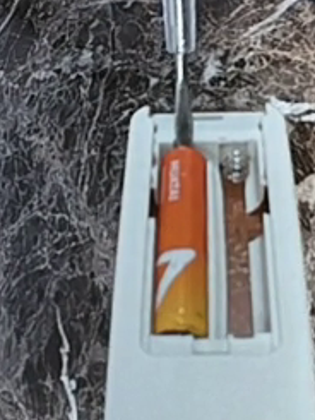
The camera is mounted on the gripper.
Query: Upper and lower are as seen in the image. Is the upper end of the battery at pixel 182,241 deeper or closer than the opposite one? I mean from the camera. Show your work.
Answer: Ends: upper 181,146; lower 182,336
Axis, lower to upper (right, down, forward): [0.02, -0.82, 0.57]
Result: deeper
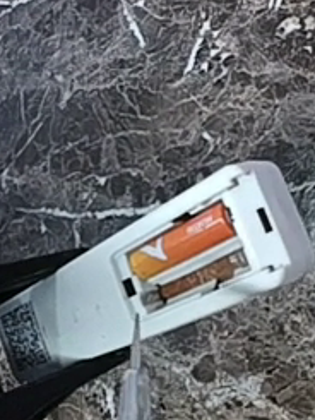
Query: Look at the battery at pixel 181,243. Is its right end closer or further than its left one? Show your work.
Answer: Ends: right 230,217; left 131,270
Axis, left to right (right, down, forward): [0.63, -0.39, -0.67]
Result: closer
